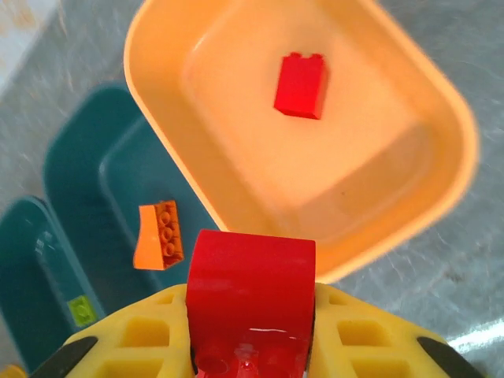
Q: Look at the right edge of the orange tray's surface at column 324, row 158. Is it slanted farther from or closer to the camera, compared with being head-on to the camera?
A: closer
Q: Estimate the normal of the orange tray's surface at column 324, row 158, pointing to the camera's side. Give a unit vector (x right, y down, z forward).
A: (-0.42, 0.10, -0.90)
